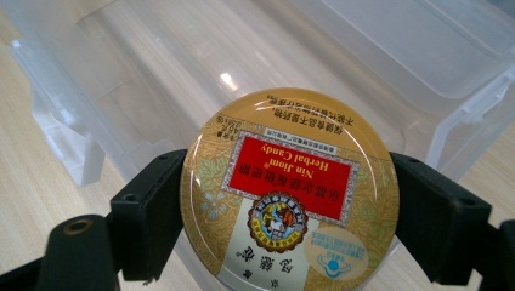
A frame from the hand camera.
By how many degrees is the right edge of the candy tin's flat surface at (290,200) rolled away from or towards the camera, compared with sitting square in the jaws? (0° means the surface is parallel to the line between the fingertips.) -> towards by 2°
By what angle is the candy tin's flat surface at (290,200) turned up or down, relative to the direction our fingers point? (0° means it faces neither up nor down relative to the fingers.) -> up by 28°
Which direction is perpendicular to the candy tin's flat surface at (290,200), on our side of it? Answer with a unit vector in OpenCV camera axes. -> [-0.02, -0.18, -0.98]
